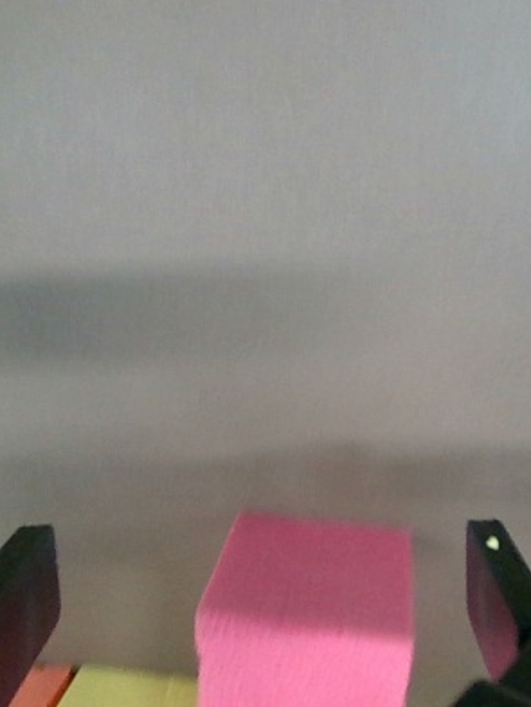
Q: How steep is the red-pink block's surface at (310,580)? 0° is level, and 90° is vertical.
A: 89°
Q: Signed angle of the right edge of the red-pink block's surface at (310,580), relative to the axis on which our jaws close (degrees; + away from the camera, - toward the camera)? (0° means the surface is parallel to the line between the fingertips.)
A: 4
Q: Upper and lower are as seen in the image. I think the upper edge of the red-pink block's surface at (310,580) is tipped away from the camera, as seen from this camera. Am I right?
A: yep
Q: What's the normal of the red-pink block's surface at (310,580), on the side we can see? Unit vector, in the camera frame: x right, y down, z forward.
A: (0.04, -0.96, -0.27)
